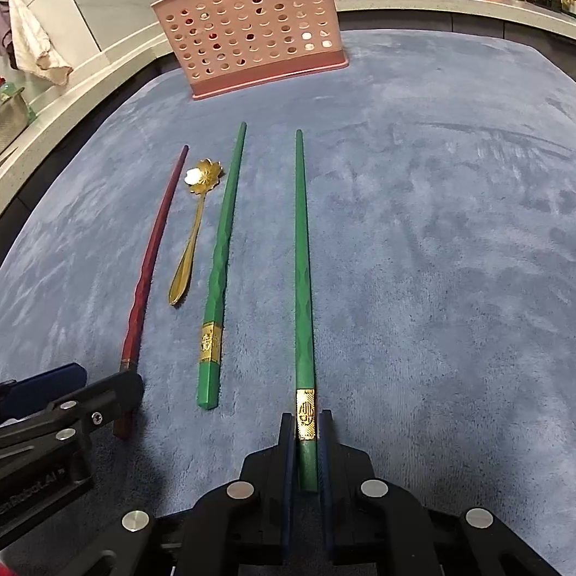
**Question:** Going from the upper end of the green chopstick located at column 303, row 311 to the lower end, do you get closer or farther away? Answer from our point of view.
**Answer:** Closer.

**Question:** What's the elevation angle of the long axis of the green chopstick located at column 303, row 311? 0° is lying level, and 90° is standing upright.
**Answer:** 1°.

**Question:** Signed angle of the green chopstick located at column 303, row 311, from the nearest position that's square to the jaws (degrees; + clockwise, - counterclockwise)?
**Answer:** -2

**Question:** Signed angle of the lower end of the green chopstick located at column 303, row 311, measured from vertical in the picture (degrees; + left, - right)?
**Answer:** -1

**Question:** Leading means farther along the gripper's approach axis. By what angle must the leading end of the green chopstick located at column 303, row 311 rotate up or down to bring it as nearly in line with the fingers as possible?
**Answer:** Turn it 48° down.

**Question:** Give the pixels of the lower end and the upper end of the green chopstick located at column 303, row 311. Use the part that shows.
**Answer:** column 308, row 493 and column 299, row 129

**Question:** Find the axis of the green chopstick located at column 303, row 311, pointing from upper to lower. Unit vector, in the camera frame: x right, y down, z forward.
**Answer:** (0.00, 0.81, -0.59)

